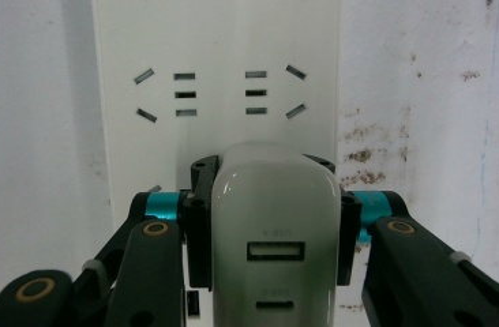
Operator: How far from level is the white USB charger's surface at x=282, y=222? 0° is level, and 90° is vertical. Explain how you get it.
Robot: Normal (right, down, forward): (0.04, 0.11, -0.99)
Up: (0.09, 0.16, -0.98)
Result: 4°
